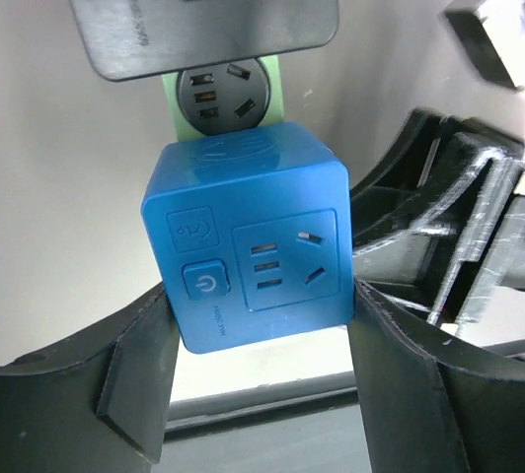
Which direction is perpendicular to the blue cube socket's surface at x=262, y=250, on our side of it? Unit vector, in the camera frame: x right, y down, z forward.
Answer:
x=0.10, y=0.37, z=-0.92
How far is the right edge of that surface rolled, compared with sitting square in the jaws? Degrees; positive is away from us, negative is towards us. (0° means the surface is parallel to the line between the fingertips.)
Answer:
7
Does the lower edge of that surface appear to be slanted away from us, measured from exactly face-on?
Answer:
Yep.
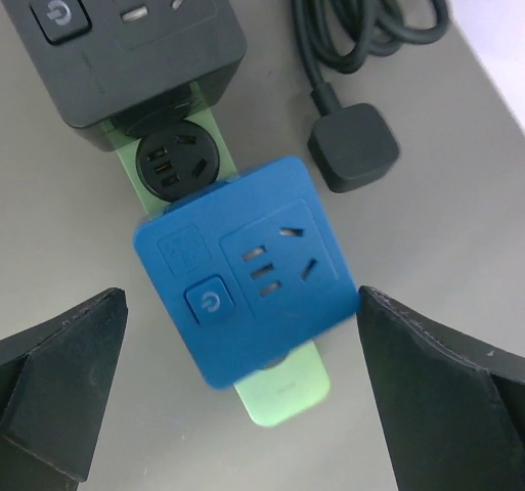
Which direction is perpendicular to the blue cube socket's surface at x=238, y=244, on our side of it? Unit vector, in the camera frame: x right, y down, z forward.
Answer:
x=0.20, y=0.11, z=-0.97
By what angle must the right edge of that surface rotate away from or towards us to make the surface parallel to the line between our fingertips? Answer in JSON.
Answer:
{"turn": "towards", "degrees": 9}
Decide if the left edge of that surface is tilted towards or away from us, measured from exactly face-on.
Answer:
Towards.
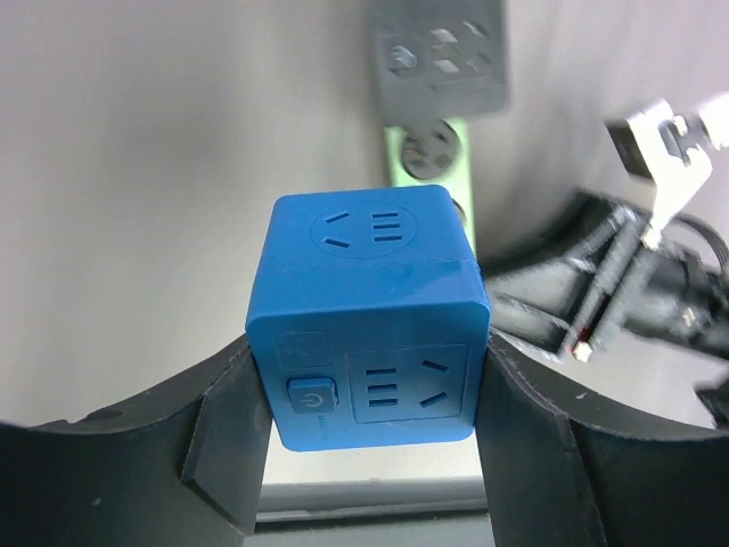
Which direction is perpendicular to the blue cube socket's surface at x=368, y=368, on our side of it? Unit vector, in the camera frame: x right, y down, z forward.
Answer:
x=0.02, y=0.56, z=-0.83
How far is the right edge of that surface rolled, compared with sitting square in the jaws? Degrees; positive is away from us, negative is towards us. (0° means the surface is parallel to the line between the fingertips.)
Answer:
3
